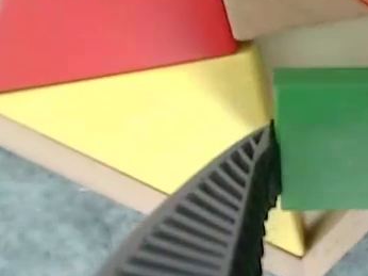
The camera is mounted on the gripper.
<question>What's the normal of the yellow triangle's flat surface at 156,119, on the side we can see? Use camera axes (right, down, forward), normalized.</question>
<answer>x=-0.22, y=0.56, z=-0.80</answer>
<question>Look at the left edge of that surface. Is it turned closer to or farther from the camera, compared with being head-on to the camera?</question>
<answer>farther from the camera</answer>
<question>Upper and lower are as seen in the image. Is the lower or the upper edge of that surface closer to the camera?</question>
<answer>the upper edge</answer>
